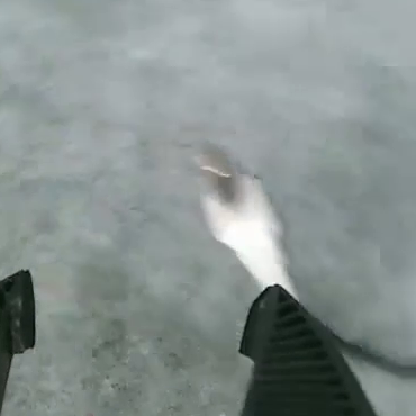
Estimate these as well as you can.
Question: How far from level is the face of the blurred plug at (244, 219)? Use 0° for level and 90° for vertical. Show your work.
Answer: Normal (right, down, forward): x=0.17, y=0.46, z=-0.87
Up: x=0.17, y=0.47, z=-0.87
Result: 0 degrees.

